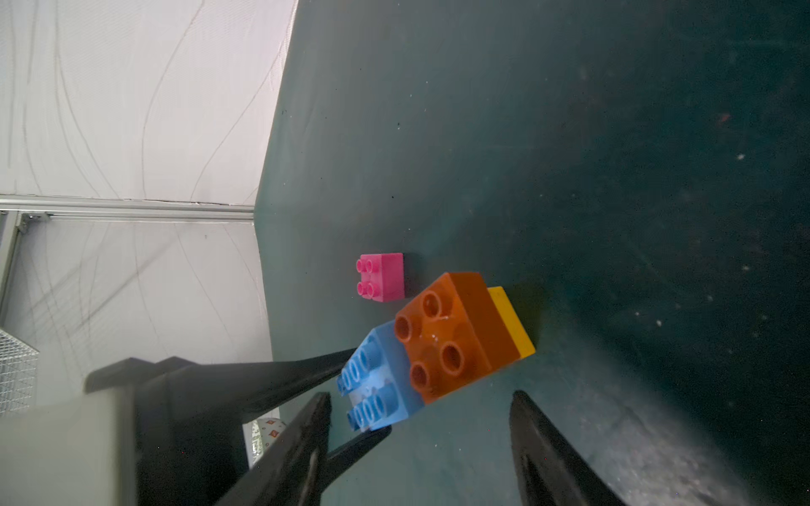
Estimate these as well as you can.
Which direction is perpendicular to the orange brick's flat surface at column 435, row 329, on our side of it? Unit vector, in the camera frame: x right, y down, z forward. (-0.73, -0.12, -0.67)
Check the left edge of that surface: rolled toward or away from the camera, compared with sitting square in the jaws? away
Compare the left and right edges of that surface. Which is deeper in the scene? left
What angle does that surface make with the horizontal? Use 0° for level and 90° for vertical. 11 degrees
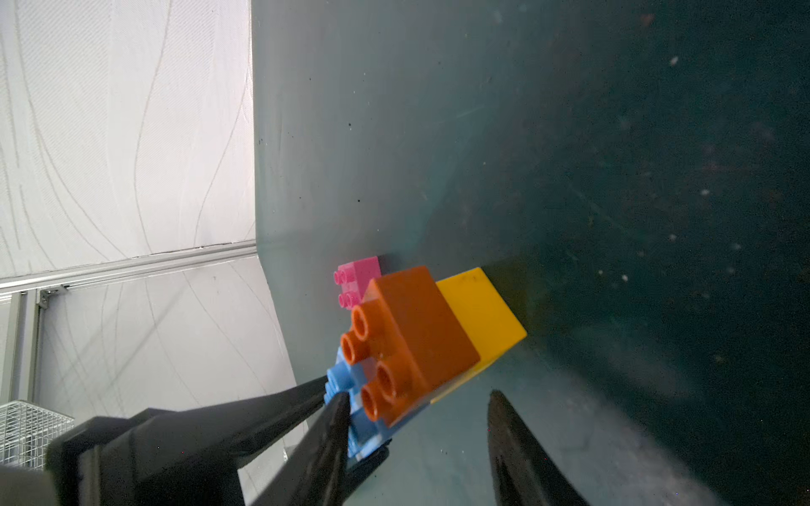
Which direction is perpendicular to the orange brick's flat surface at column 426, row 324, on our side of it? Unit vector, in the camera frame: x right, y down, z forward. (0.32, -0.62, -0.71)
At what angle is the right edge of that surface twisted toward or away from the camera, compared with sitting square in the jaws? away by 20 degrees
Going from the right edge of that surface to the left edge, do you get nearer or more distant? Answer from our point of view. nearer
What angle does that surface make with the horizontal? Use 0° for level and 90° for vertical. 89 degrees
